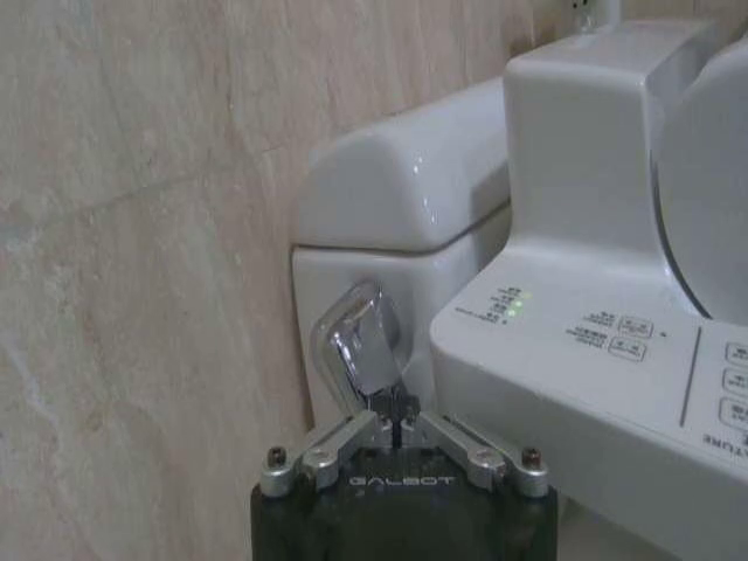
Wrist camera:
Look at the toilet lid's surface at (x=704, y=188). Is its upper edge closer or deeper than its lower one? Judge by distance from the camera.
closer
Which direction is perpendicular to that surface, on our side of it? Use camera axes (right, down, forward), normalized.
(-0.70, 0.34, -0.63)
